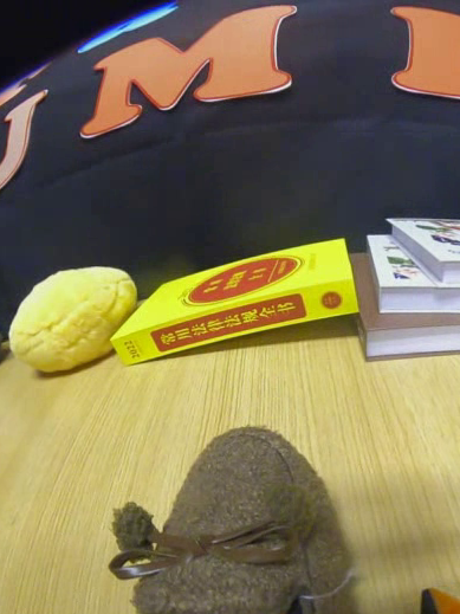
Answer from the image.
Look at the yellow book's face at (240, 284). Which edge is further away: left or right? the left edge
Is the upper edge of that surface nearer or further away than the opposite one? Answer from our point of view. further away
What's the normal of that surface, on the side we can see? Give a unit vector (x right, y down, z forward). [-0.34, -0.87, -0.36]
